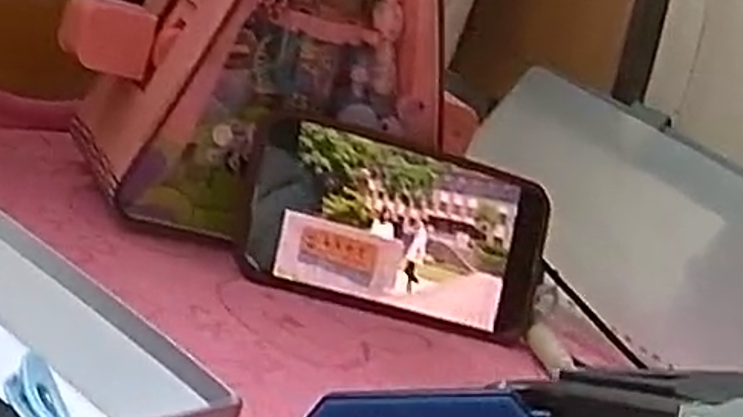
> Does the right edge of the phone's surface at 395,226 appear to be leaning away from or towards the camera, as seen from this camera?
Away.
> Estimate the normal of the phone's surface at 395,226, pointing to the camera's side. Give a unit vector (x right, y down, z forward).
(0.39, 0.02, -0.92)
